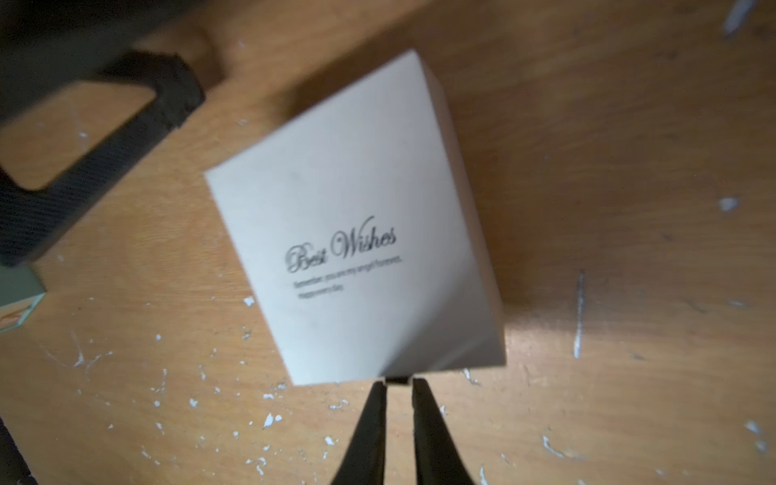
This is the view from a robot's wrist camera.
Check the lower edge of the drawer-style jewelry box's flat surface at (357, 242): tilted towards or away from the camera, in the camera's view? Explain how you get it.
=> Normal (right, down, forward): x=-0.30, y=0.23, z=-0.93
Result: away
